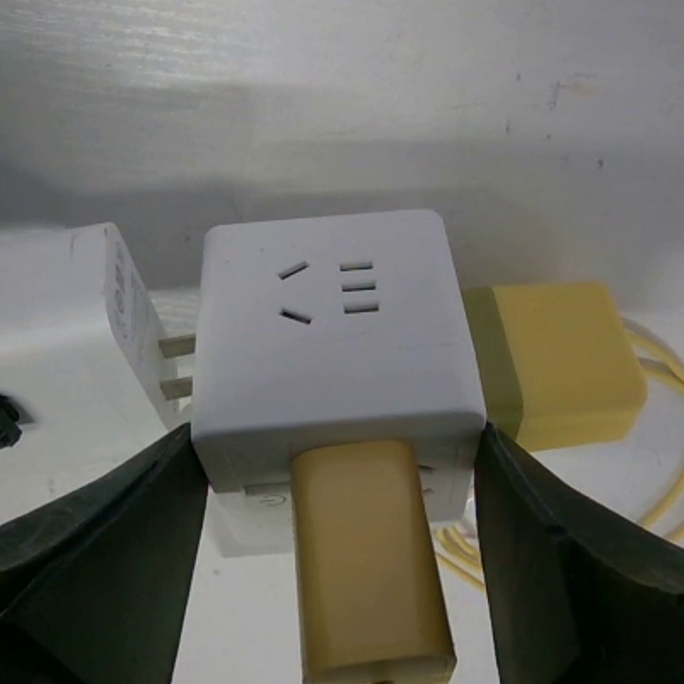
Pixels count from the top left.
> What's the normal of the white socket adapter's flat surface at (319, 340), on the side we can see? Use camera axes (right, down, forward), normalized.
x=-0.06, y=-0.57, z=-0.82
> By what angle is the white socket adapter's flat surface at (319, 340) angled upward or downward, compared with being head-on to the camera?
35° upward
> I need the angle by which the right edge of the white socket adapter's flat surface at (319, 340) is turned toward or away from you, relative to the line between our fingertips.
1° toward me
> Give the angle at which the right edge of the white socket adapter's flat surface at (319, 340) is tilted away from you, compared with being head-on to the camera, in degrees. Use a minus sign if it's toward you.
-6
